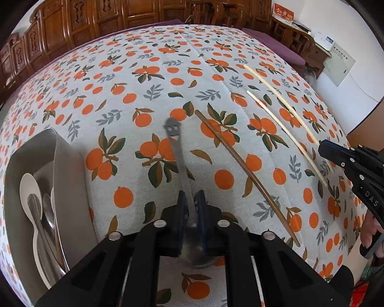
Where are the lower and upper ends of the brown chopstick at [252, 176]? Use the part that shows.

[300, 246] and [195, 110]

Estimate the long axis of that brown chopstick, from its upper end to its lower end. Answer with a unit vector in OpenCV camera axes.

(0.57, 0.75, -0.34)

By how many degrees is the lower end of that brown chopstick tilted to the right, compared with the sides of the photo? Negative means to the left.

38

